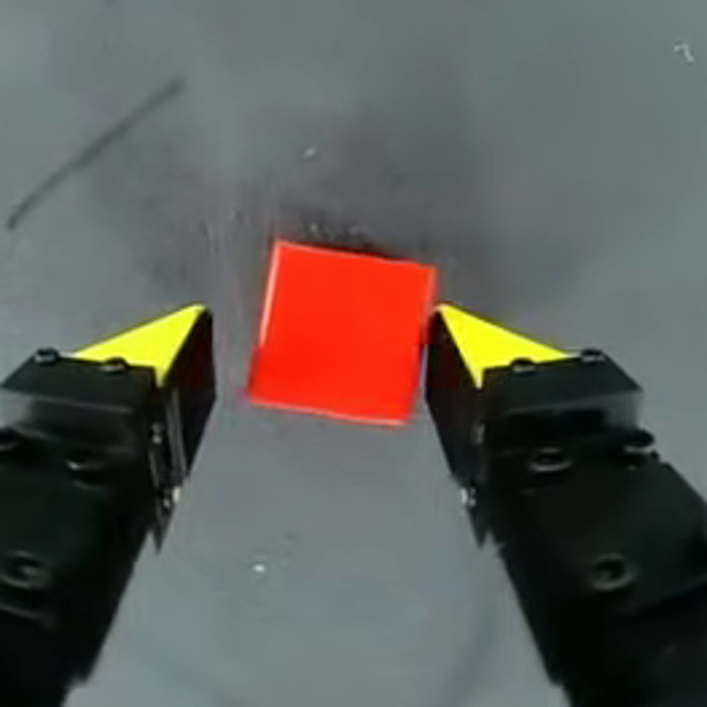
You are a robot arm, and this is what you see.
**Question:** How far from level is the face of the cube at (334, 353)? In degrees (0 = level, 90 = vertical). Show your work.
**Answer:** Normal (right, down, forward): [-0.01, 0.35, -0.94]
Up: [0.07, 0.17, -0.98]
Result: 12°

